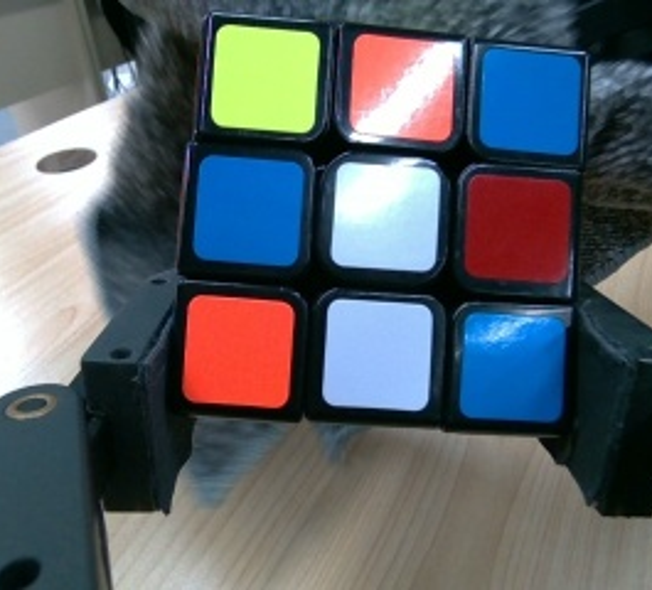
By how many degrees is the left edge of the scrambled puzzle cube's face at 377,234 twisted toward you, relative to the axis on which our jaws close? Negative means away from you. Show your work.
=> Normal (right, down, forward): x=0.02, y=-0.05, z=-1.00
Line between the fingertips: x=1.00, y=0.00, z=0.04
Result: -1
